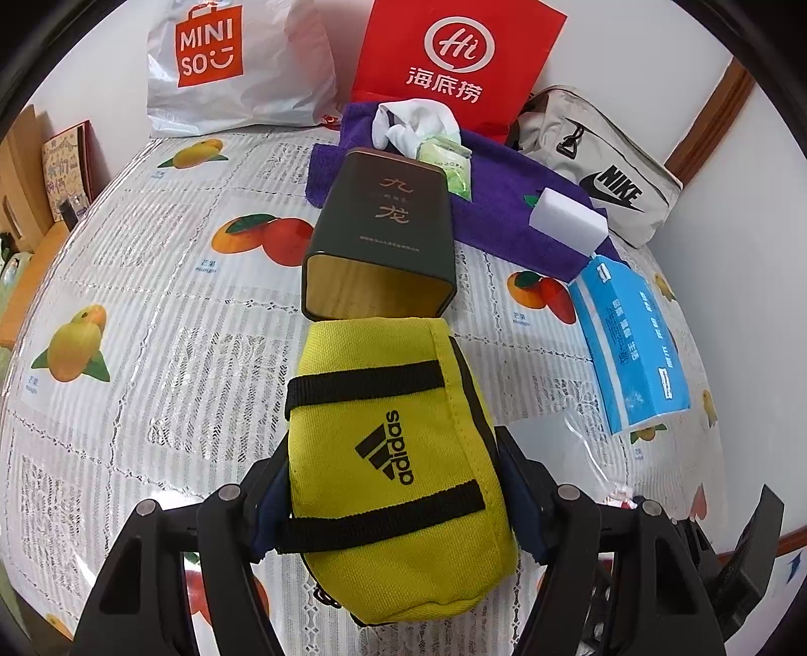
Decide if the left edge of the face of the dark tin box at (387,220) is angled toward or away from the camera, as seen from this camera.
Toward

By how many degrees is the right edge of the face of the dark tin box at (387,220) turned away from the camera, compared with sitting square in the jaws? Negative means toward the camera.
14

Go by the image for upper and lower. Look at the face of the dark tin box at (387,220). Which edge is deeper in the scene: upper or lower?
Upper

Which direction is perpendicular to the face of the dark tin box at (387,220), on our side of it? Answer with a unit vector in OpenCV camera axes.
x=0.27, y=-0.50, z=-0.83

